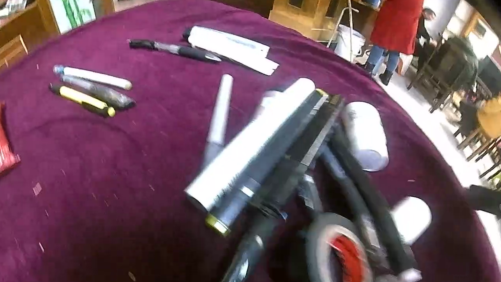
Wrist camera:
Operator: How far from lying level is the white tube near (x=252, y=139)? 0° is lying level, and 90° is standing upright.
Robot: 6°
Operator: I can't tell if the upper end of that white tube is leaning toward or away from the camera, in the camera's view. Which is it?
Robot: away from the camera
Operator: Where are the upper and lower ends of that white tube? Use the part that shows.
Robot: (x=311, y=80) and (x=195, y=201)
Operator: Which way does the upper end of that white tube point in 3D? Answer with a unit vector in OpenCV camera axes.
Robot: (0.56, -0.61, 0.57)
